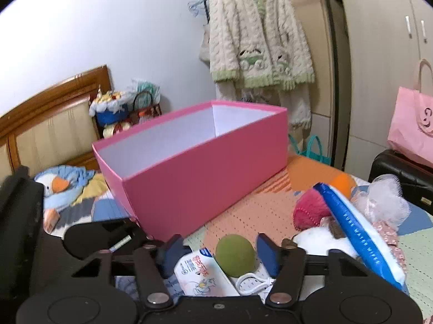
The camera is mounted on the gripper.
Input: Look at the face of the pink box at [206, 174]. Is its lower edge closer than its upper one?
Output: no
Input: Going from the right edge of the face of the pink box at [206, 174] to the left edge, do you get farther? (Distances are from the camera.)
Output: no
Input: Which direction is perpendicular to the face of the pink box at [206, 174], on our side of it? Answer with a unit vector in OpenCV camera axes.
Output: [0.66, 0.25, -0.71]
